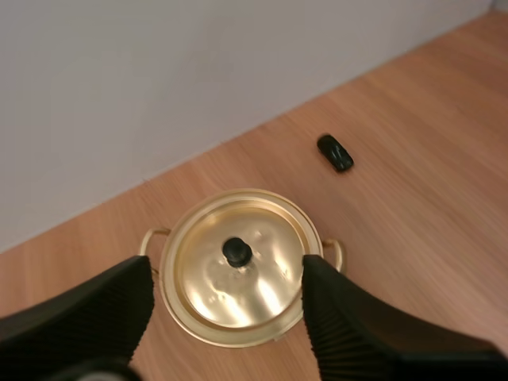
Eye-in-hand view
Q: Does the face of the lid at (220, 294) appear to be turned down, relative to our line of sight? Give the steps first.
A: Normal (right, down, forward): [-0.09, -0.55, -0.83]
Result: no
